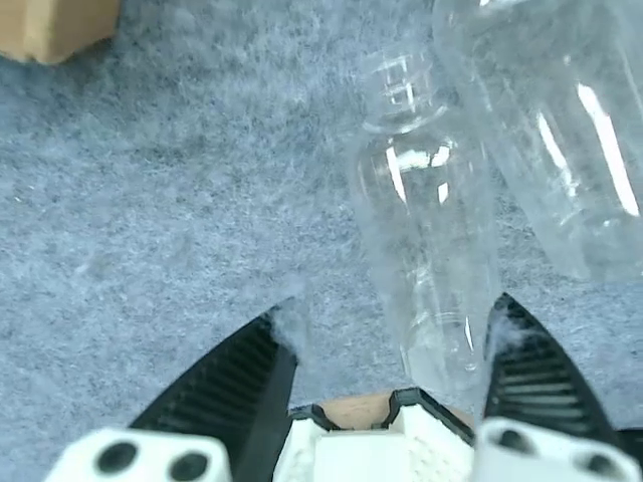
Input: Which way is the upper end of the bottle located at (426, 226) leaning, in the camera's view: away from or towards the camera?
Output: Towards
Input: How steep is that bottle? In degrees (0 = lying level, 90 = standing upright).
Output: 0°
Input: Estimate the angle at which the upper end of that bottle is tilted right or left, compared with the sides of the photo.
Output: 9° left
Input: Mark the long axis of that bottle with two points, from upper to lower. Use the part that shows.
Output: (399, 45) and (453, 407)
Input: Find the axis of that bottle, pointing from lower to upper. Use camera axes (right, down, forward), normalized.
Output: [-0.24, -0.82, -0.51]
